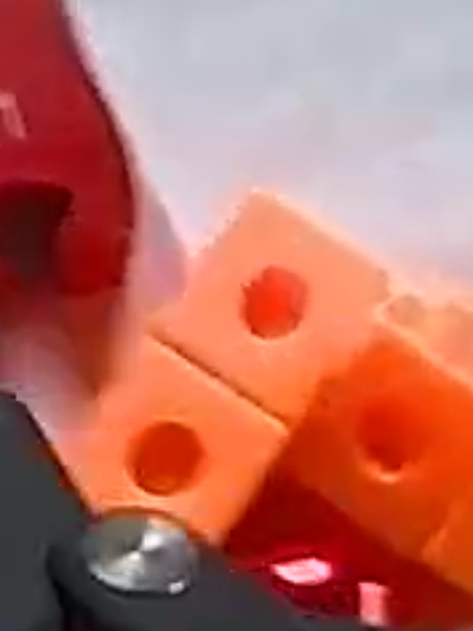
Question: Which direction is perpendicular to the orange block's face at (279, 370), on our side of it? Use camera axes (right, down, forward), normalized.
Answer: (0.09, -0.21, -0.97)

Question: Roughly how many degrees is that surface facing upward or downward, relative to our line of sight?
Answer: 11 degrees up

